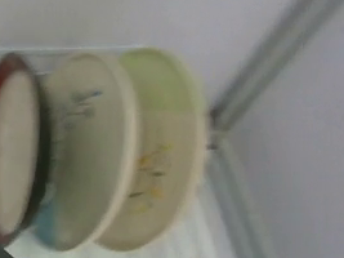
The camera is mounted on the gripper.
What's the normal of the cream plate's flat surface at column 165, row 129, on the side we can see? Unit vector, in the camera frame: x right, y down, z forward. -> [-0.64, -0.17, -0.75]
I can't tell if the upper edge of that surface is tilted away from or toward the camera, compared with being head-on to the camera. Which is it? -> Away.
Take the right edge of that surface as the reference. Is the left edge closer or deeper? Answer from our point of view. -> Deeper.
